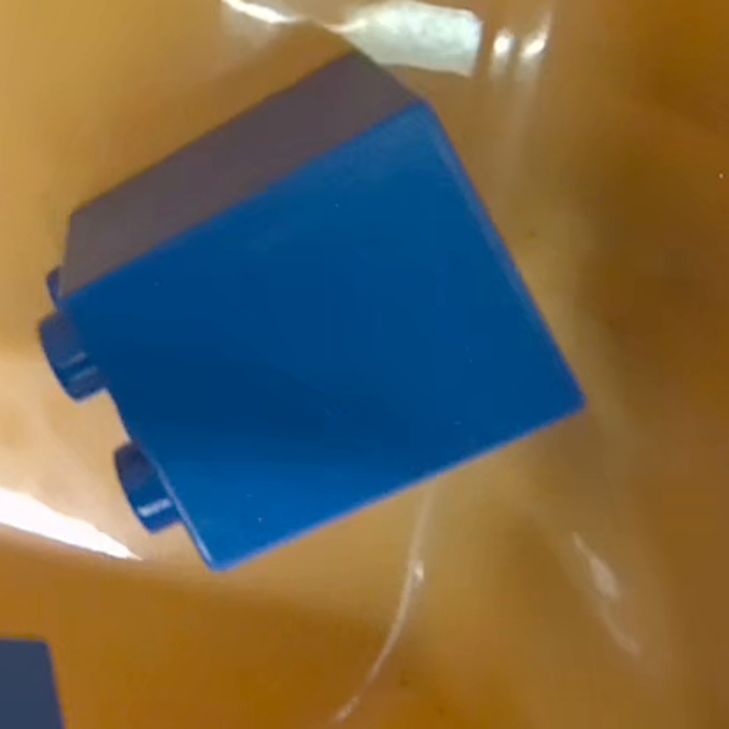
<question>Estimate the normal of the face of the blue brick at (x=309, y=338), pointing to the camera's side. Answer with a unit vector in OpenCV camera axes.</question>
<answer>(0.13, 0.34, -0.93)</answer>
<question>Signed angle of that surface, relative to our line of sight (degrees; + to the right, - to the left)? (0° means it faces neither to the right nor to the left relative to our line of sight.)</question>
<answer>6</answer>
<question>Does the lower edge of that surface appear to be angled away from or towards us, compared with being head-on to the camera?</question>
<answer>away</answer>
